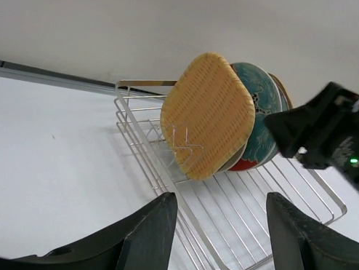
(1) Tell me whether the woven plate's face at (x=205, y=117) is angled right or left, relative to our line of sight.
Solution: left
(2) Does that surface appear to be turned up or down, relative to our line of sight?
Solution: up
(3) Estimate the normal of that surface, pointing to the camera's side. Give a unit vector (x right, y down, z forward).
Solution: x=-0.76, y=-0.08, z=-0.65
